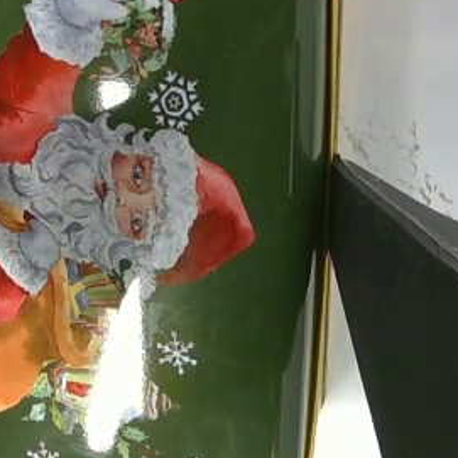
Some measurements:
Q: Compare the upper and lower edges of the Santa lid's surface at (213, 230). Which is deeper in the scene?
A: the lower edge
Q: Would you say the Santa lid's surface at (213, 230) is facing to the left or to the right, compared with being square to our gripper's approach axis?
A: to the left
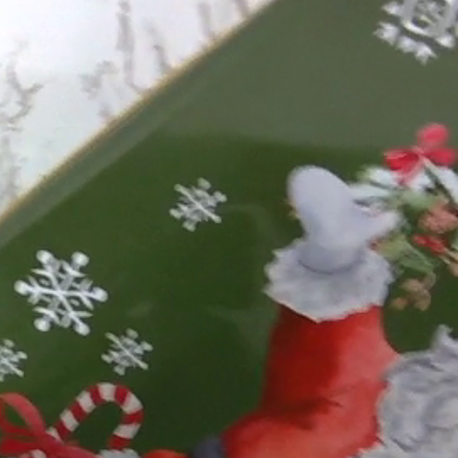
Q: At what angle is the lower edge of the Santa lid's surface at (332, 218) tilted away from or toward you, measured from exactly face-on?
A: toward me by 1°
